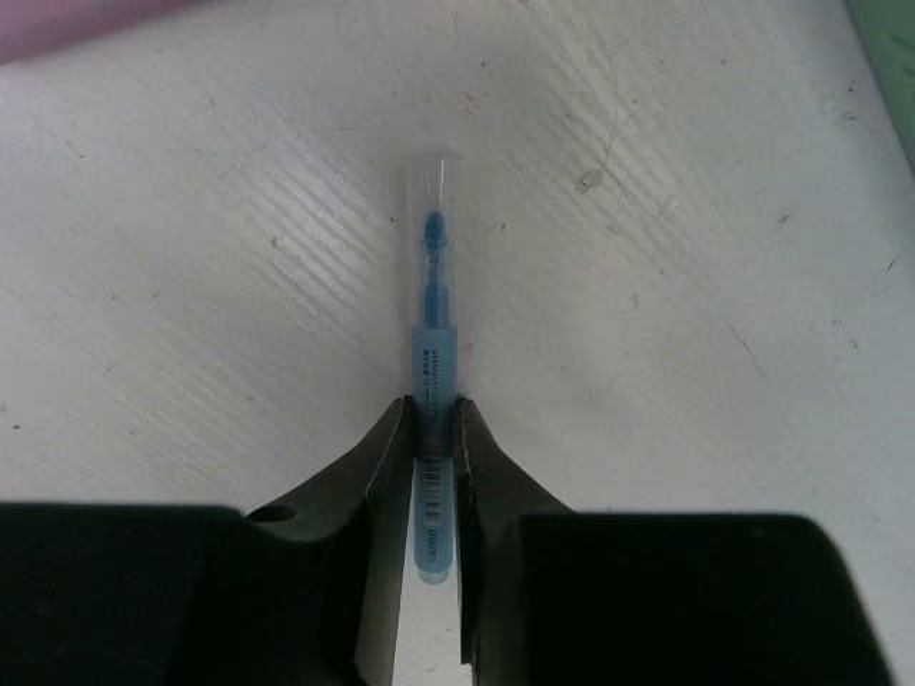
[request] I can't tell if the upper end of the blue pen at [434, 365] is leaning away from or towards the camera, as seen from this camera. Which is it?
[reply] towards the camera
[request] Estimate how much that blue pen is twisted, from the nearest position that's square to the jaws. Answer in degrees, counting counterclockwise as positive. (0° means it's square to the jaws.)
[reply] -1
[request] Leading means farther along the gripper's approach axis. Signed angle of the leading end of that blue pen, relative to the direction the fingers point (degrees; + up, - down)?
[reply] 57
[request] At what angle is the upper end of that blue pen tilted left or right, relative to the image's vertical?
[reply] 0 degrees
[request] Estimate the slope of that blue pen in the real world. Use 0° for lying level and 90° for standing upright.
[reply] 6 degrees
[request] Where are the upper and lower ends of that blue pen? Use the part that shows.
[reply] [436, 152] and [433, 582]
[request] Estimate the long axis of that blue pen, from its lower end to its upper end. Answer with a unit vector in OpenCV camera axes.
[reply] (0.02, -0.96, -0.29)
